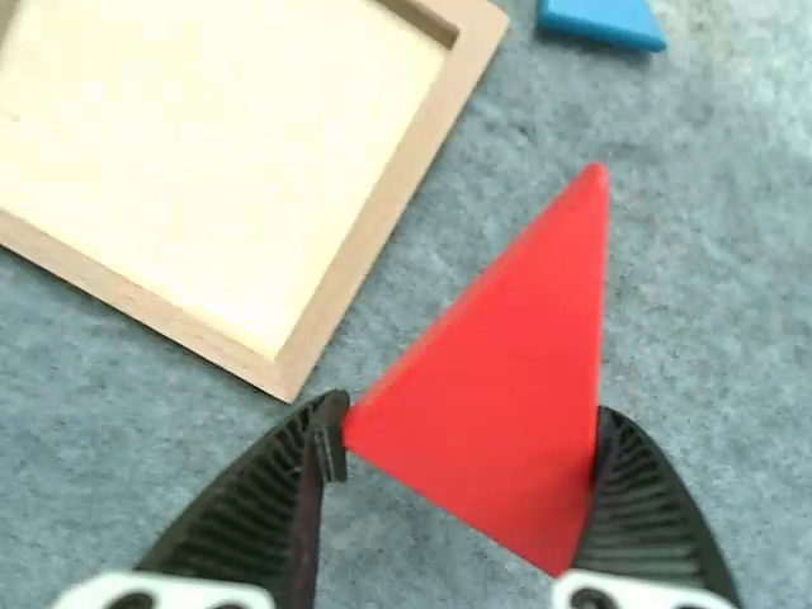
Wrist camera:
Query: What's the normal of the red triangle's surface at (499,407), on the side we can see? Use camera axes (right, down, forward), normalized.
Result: (-0.14, 0.32, -0.94)
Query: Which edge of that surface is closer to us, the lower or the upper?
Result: upper
